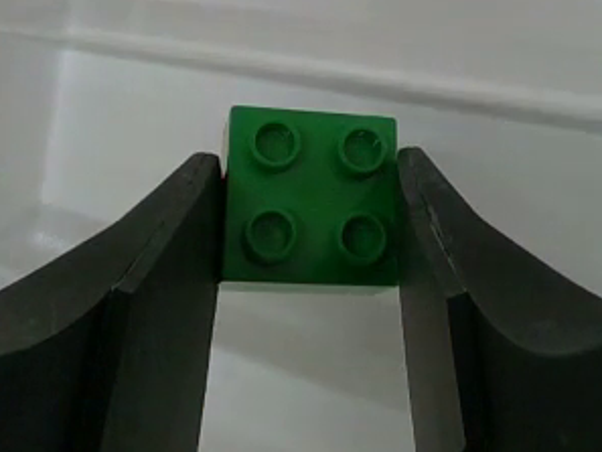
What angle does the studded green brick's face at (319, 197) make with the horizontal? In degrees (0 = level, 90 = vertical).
38°.
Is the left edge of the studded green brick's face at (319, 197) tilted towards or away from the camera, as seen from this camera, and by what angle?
7° towards the camera.
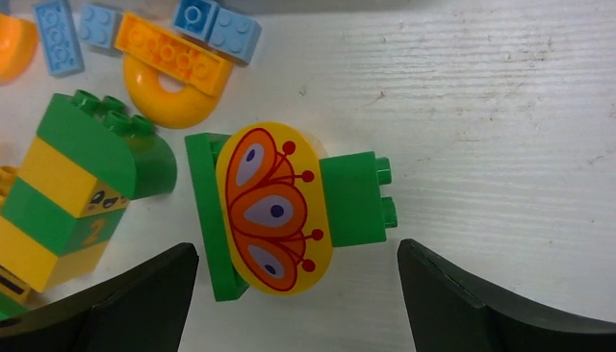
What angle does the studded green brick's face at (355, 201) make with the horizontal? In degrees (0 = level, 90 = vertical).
0°.
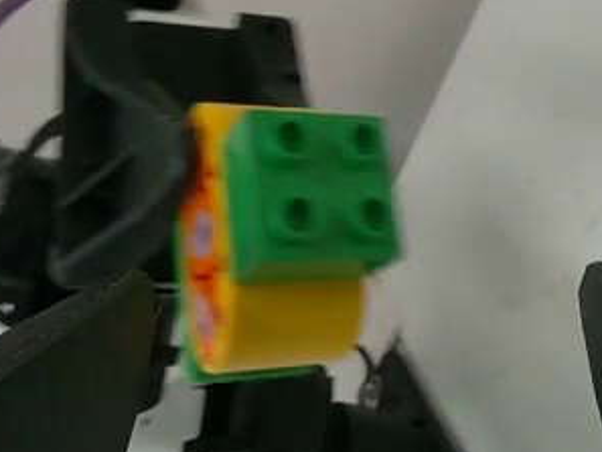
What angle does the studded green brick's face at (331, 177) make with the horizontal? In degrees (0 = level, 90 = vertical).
87°.
